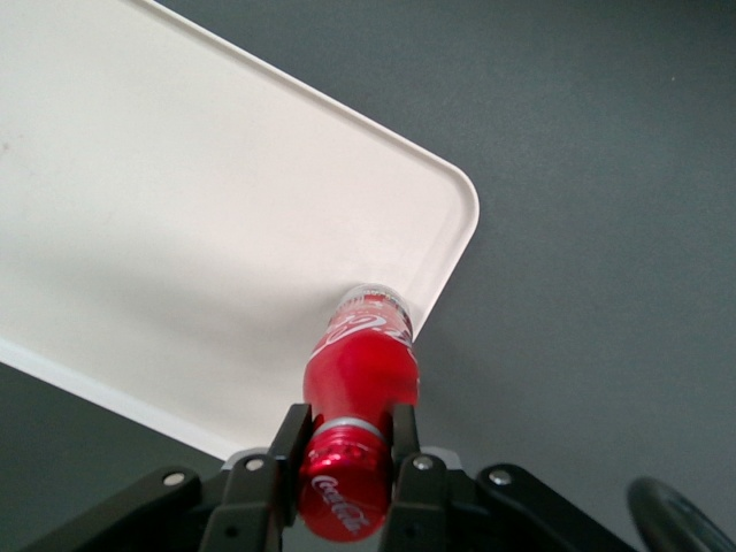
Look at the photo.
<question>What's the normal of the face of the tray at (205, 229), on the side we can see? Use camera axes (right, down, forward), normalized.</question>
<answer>x=0.04, y=0.16, z=-0.99</answer>
